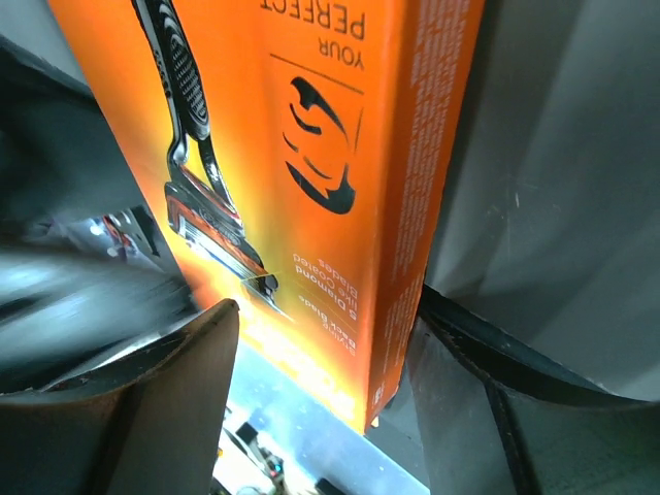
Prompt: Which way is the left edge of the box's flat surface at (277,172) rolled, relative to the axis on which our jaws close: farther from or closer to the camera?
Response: Farther.

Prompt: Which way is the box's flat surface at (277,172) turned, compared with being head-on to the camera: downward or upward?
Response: Down.

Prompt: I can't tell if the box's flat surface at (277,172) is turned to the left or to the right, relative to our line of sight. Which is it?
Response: Left.

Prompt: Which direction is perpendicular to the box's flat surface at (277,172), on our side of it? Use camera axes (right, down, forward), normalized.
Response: (-0.66, 0.56, -0.51)

